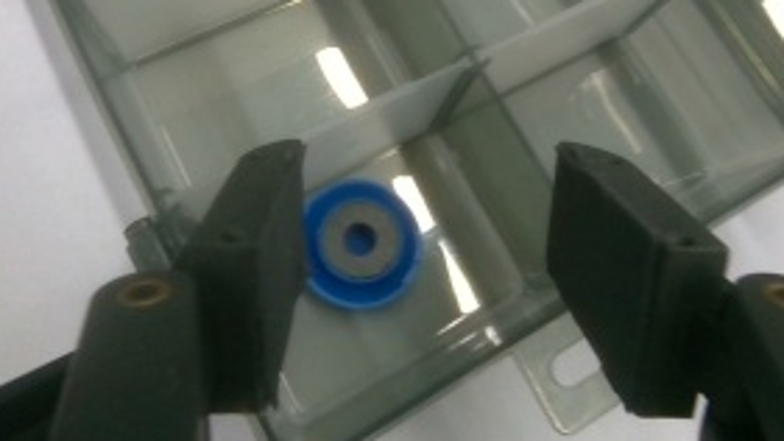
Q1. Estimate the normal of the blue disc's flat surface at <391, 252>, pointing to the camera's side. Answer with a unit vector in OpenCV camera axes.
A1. x=0.15, y=-0.20, z=-0.97

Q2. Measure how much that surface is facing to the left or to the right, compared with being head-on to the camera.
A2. Right by 9°

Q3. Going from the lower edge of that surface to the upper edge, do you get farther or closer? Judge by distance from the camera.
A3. Farther

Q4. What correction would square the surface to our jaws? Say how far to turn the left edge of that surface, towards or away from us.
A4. Turn it away from us by 6°

